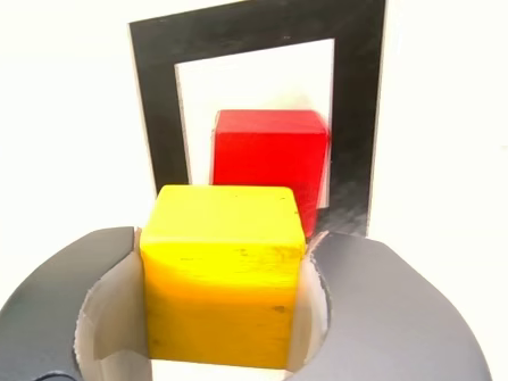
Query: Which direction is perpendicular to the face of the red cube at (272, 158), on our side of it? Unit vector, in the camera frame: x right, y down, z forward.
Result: [0.05, 0.32, -0.95]
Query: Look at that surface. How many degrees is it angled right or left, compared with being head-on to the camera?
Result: right by 5 degrees
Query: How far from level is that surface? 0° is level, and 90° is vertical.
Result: 2 degrees
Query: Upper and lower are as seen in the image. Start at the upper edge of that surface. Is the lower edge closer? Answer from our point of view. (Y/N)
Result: N
